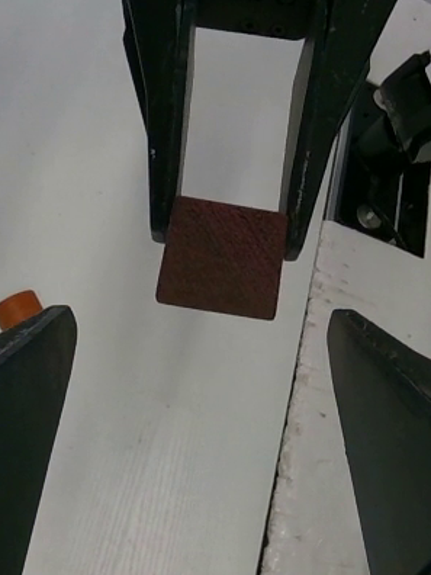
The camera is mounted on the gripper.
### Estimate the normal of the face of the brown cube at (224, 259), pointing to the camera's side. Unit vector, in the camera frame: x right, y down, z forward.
[0.08, -0.24, -0.97]

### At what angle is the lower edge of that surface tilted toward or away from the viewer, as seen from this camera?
toward the viewer by 17°

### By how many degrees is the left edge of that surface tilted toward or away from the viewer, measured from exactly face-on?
toward the viewer by 6°

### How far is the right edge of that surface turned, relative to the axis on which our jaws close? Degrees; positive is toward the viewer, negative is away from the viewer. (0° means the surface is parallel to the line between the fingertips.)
-5

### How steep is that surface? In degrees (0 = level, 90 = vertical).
16°

